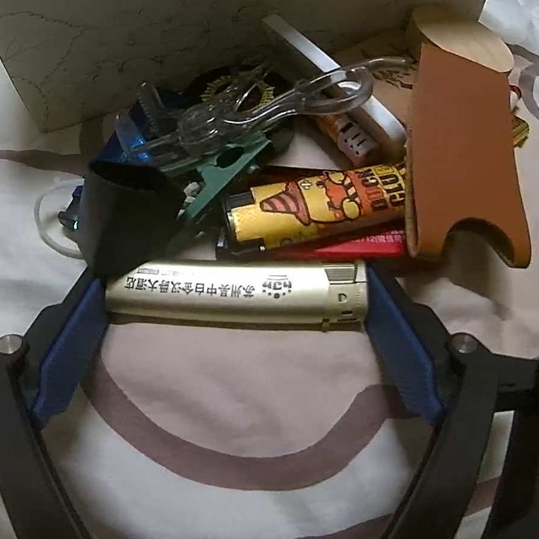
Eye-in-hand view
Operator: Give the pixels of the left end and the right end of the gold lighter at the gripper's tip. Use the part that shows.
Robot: (106, 283) and (368, 296)
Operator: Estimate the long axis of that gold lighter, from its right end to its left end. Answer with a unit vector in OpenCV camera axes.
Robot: x=-1.00, y=-0.04, z=-0.06
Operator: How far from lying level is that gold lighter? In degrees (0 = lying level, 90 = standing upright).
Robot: 1 degree.
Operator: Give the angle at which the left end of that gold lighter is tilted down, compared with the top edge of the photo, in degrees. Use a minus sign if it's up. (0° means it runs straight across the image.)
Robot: -3
